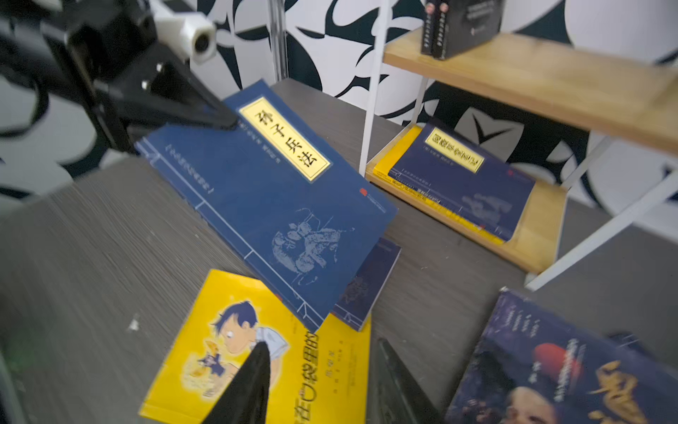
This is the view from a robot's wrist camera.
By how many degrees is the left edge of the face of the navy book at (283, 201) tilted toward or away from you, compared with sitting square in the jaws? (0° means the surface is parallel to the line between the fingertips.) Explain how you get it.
Normal (right, down, forward): (0.37, -0.47, -0.80)
Line between the fingertips: (1.00, 0.00, 0.08)
Result: Toward by 18 degrees
